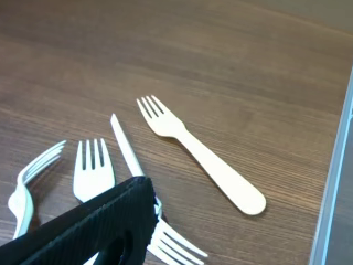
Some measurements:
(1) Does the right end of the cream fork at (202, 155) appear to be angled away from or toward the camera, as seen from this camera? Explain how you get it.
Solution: Ends: right (262, 210); left (139, 97)
Axis, left to right (right, down, forward): x=0.57, y=0.56, z=-0.61
Result: Toward.
